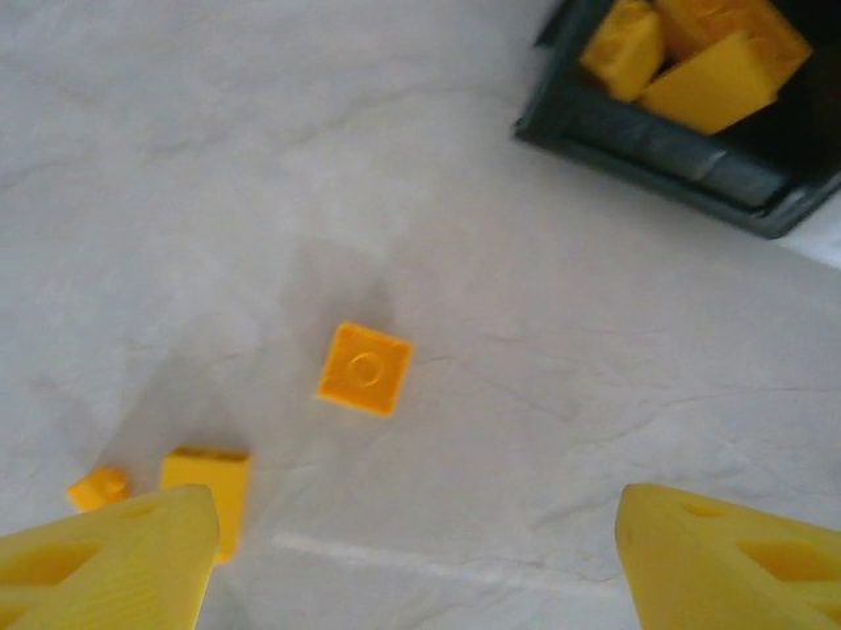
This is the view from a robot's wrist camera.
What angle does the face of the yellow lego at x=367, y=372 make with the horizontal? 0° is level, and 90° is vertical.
1°
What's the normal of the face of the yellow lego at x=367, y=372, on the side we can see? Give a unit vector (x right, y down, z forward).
x=0.11, y=0.03, z=-0.99
